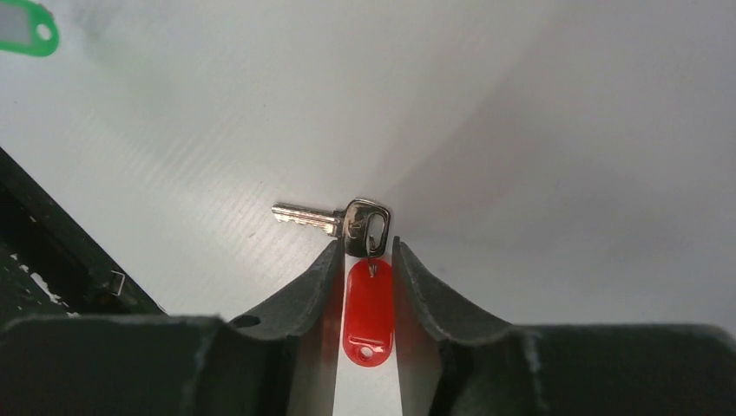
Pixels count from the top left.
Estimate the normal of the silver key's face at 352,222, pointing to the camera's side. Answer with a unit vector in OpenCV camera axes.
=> (-0.19, 0.04, -0.98)
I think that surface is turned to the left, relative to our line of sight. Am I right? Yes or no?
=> yes
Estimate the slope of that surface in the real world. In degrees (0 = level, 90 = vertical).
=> 3°
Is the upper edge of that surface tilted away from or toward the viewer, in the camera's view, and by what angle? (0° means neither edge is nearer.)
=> 4° toward
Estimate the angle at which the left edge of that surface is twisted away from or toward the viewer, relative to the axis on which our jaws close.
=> 11° away
